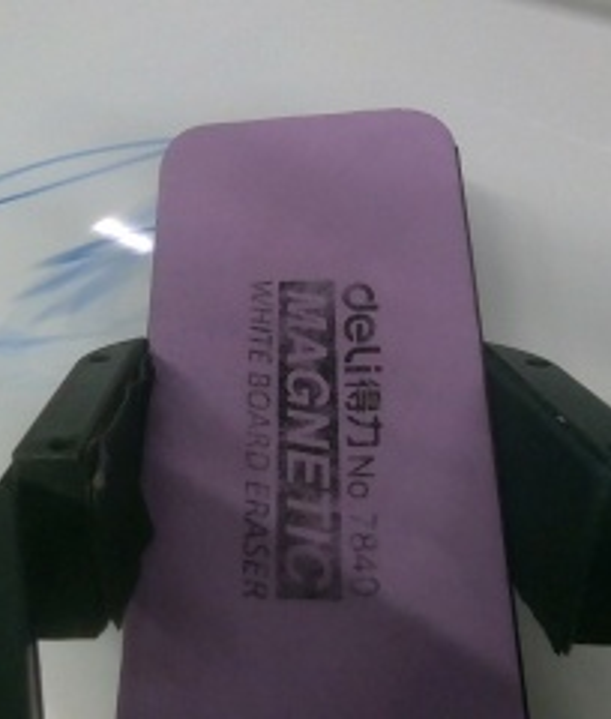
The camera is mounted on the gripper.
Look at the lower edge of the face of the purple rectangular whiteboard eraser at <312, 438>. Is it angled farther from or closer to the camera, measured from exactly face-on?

Closer to the camera

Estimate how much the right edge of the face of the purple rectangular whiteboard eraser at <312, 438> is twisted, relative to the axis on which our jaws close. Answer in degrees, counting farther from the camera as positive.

-7

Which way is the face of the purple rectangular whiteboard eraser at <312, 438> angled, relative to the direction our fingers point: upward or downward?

Upward

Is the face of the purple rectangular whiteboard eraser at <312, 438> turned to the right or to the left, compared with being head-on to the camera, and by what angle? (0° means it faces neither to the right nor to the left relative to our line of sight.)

To the left by 1°

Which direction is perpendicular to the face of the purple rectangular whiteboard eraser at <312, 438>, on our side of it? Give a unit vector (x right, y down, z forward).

x=-0.03, y=-0.28, z=-0.96

